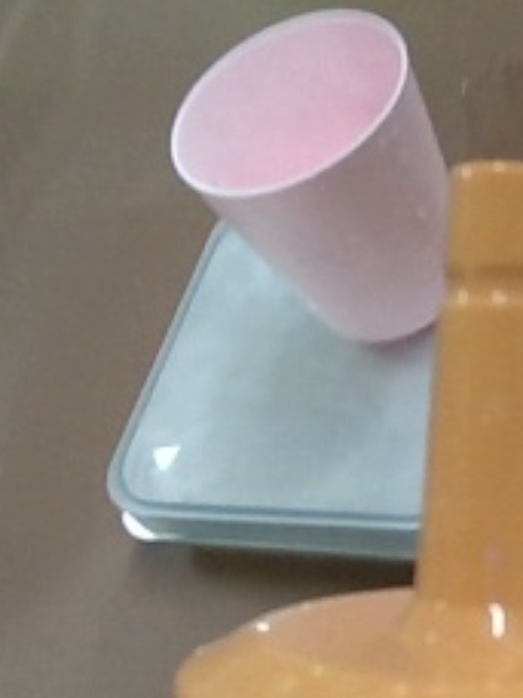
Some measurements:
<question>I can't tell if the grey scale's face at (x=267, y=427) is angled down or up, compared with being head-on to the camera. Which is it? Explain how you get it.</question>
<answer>Normal (right, down, forward): (-0.50, -0.56, -0.66)
Result: up</answer>
